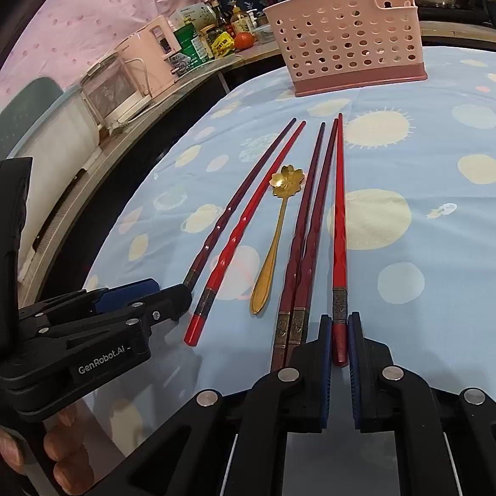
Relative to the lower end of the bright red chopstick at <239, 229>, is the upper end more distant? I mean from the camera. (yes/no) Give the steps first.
Ends: upper <304, 121>; lower <189, 345>
Axis, lower to upper (right, down, forward): x=0.39, y=-0.82, z=0.41
Result: yes

